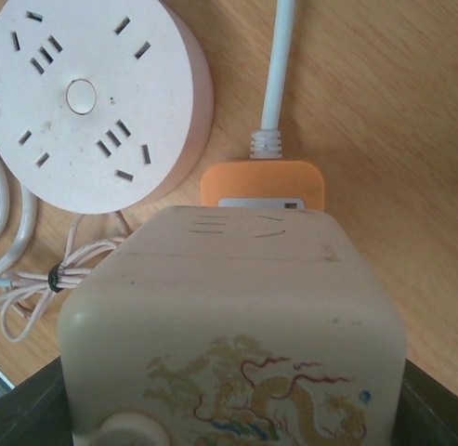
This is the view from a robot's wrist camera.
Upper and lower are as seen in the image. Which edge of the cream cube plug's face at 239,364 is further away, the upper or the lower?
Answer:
the lower edge
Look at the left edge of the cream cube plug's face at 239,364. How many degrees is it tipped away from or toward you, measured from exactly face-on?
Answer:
3 deg away from me
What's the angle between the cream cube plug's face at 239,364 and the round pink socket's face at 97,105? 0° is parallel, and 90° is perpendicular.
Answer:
9 deg
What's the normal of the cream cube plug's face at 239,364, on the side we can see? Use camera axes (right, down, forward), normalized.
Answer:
[-0.07, 0.20, -0.98]
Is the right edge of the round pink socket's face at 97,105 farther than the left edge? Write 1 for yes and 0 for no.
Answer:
0
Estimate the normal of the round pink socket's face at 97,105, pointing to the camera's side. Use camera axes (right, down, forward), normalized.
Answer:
[-0.23, 0.19, -0.96]
